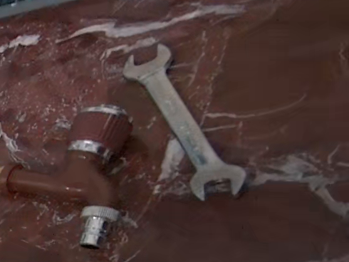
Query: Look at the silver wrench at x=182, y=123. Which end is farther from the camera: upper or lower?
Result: the upper end
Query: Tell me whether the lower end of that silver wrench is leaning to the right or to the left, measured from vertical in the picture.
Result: to the right
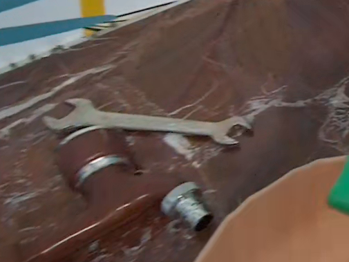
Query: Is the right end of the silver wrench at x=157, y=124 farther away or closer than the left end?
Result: closer
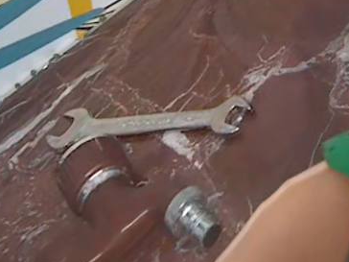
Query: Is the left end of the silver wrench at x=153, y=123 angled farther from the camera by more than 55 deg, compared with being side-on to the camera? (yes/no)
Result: no
